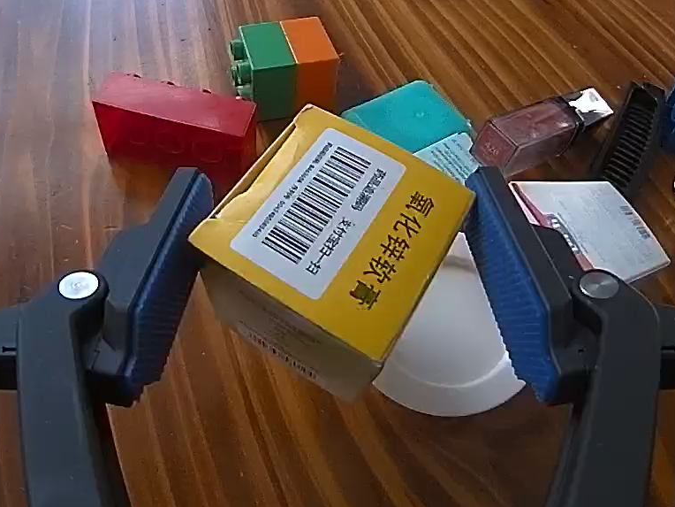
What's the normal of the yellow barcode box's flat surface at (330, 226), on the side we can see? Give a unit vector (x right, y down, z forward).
x=0.13, y=-0.38, z=-0.91

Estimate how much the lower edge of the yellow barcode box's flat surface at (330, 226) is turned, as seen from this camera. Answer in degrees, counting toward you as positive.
26

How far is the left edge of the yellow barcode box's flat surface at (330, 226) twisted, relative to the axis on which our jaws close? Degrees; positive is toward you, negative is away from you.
6

